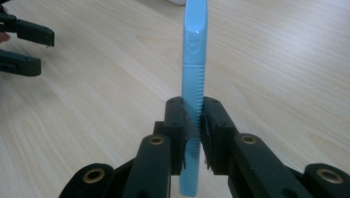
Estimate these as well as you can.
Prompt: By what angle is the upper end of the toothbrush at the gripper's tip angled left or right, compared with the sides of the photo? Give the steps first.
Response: Ends: upper (195, 0); lower (191, 196)
Result: Right by 1 degree.

